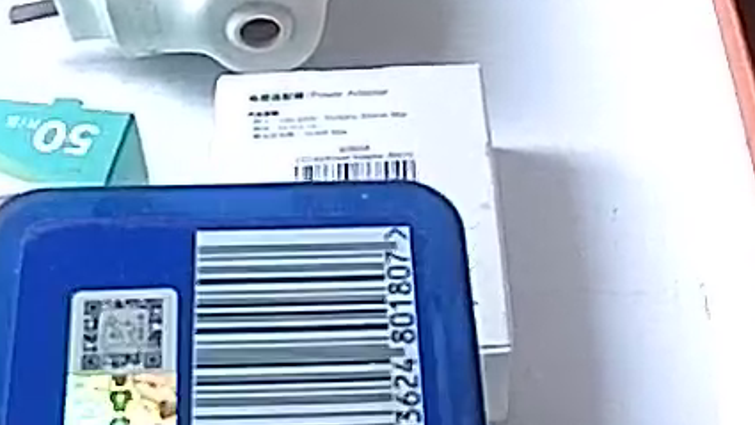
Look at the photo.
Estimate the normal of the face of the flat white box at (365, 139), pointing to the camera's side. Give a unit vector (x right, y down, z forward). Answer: [-0.03, -0.64, -0.76]
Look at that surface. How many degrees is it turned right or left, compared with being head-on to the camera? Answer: Left by 3°.
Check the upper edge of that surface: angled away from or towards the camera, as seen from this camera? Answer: Away from the camera.
